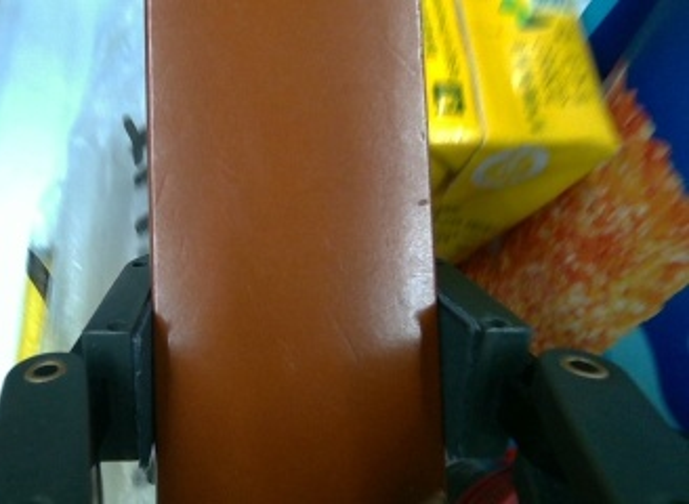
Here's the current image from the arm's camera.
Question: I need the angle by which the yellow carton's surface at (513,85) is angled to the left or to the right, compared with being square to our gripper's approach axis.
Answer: 0°

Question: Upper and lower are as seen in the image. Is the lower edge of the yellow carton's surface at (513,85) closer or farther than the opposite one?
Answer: closer

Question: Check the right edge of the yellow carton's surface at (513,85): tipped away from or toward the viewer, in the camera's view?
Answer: away

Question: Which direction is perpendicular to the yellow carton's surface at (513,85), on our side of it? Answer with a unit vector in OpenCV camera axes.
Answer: x=0.21, y=-0.31, z=-0.93

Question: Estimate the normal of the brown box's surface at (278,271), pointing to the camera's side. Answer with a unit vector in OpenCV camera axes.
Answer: x=0.20, y=-0.02, z=-0.98

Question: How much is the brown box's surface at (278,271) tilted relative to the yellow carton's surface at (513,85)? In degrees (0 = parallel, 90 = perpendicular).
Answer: 17°

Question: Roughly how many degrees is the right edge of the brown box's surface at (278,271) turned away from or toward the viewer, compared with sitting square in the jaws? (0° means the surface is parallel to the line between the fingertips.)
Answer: toward by 1°

